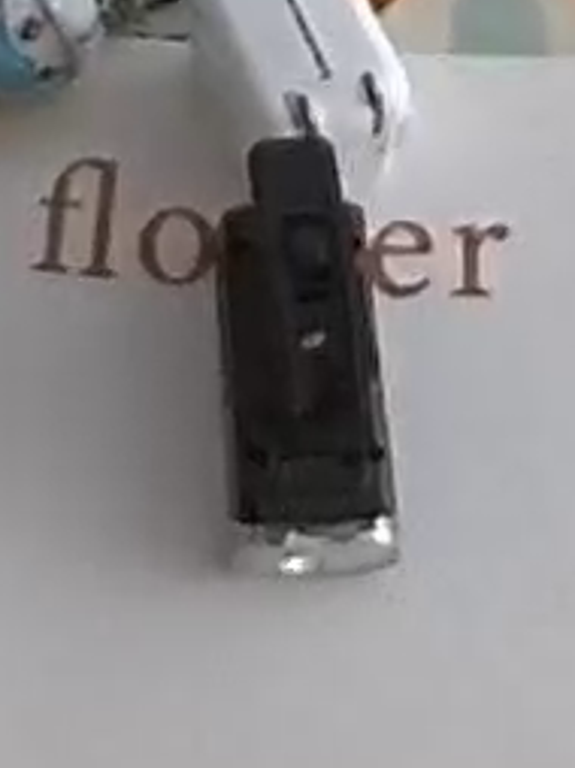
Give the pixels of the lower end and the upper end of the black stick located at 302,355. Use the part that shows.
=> 325,576 and 280,132
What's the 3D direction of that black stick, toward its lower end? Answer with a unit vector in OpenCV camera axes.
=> [0.09, 1.00, 0.03]
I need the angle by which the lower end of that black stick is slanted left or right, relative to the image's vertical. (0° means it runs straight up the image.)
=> 6° right
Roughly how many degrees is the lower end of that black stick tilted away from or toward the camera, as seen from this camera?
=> 1° away from the camera
